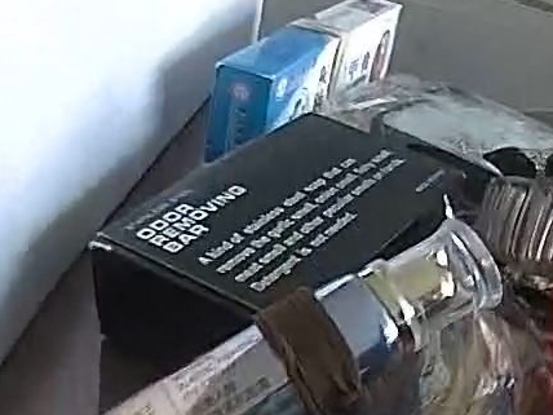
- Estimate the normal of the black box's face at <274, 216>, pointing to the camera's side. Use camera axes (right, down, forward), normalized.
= x=0.11, y=-0.84, z=-0.53
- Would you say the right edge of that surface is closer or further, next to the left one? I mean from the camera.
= Further.
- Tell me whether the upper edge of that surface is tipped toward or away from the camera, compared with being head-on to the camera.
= Away.
